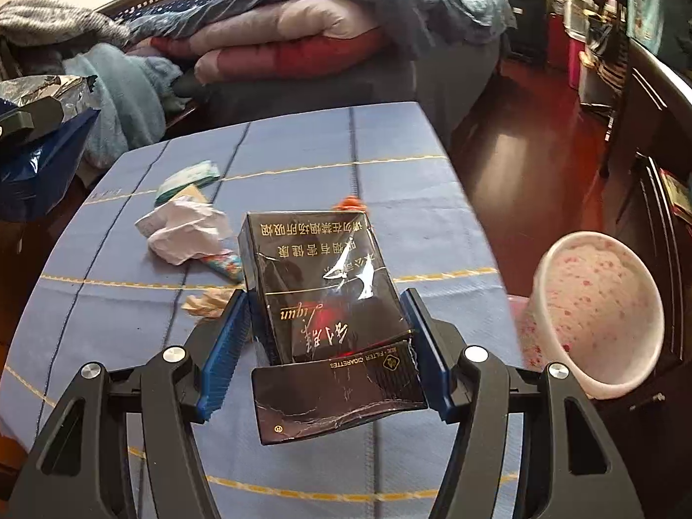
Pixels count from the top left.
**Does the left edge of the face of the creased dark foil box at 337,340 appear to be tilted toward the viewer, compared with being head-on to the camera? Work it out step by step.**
Normal (right, down, forward): [0.16, -0.56, -0.81]
Result: Yes.

